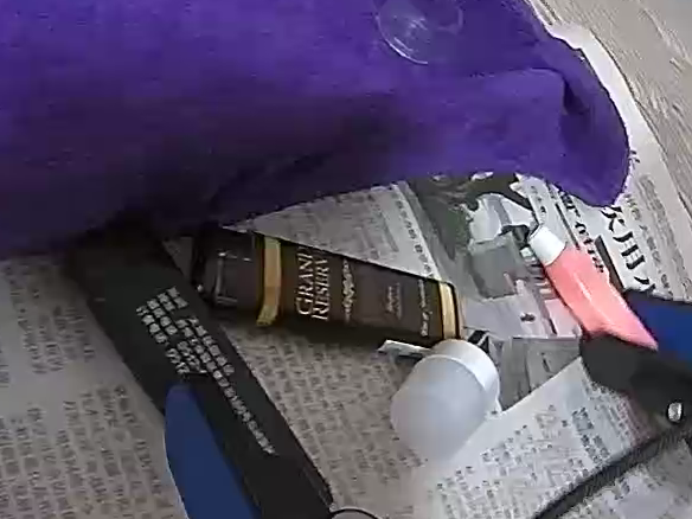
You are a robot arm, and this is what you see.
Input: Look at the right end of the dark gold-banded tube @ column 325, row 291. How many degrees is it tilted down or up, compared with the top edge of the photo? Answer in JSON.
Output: {"direction": "down", "degrees": 12}
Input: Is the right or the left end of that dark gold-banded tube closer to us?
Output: the left end
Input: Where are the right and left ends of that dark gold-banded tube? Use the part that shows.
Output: column 463, row 320 and column 186, row 260
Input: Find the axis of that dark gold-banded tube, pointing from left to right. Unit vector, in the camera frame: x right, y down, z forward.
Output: [0.84, 0.20, 0.50]
